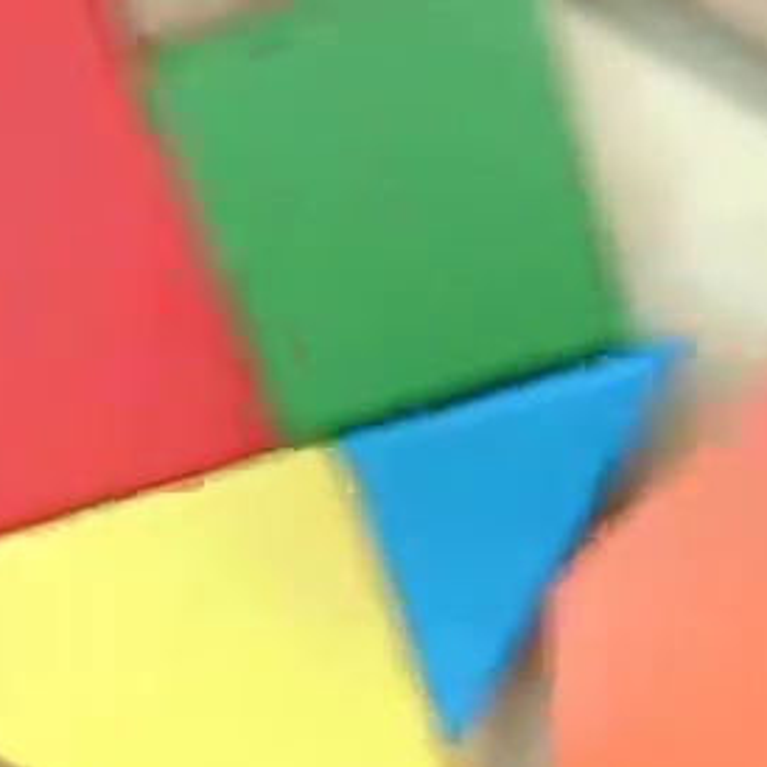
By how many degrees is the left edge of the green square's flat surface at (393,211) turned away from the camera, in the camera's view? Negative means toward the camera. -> 6
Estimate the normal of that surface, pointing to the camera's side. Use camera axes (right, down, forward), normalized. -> [-0.12, 0.15, -0.98]
